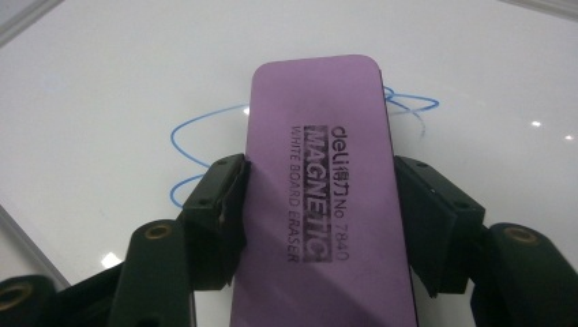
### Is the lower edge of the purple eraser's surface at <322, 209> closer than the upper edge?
Yes

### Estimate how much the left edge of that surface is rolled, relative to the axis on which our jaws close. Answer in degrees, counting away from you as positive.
7

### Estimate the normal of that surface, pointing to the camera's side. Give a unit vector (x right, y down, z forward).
(-0.12, -0.37, -0.92)

